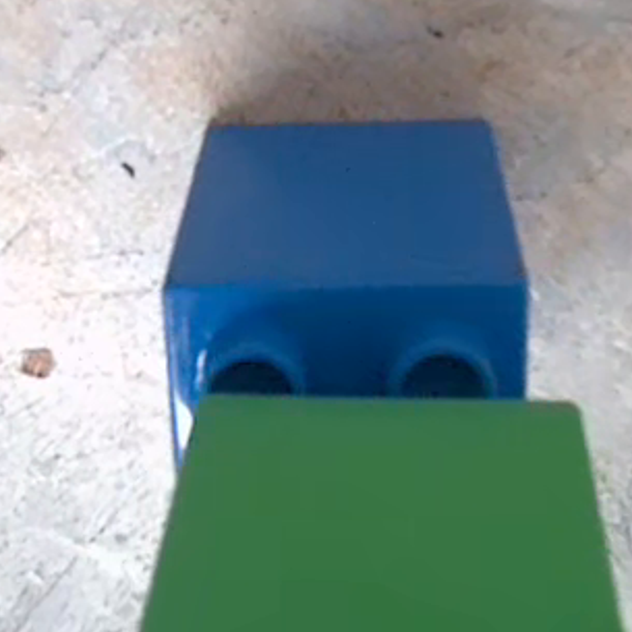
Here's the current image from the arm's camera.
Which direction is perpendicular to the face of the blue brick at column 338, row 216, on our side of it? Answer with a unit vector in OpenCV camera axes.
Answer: x=-0.06, y=-0.88, z=-0.48
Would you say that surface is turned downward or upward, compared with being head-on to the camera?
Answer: upward
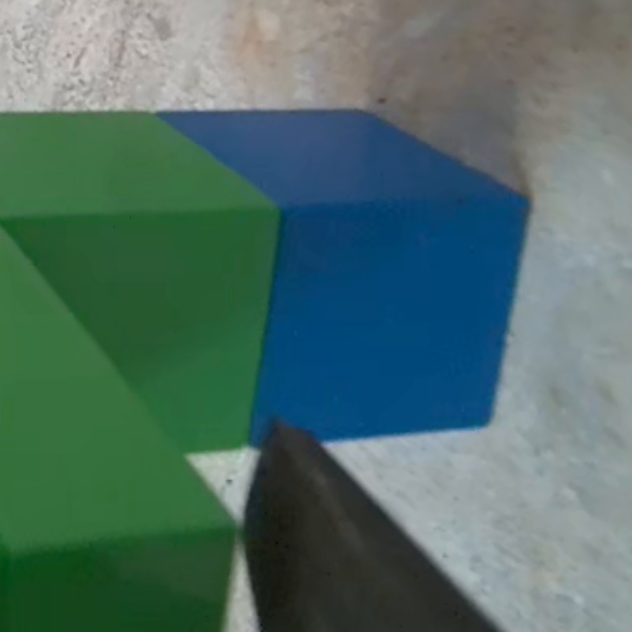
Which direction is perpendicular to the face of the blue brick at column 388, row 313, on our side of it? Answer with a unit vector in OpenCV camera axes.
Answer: x=0.51, y=0.48, z=-0.72
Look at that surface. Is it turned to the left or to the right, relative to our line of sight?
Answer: to the right
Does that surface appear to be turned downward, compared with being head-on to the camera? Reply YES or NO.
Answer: YES
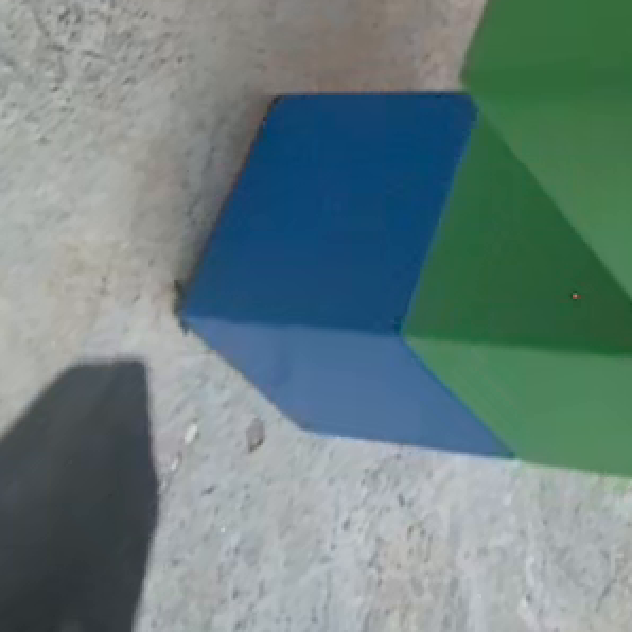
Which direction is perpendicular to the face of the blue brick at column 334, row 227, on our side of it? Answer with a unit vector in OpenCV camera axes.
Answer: x=-0.58, y=-0.40, z=-0.70
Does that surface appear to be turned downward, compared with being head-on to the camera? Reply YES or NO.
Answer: NO
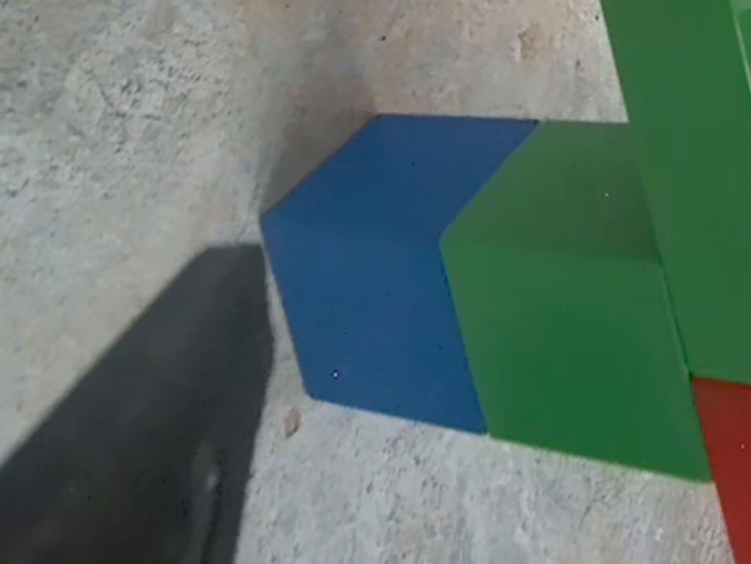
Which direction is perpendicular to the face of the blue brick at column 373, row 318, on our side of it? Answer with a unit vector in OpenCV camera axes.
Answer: x=-0.60, y=0.56, z=-0.58
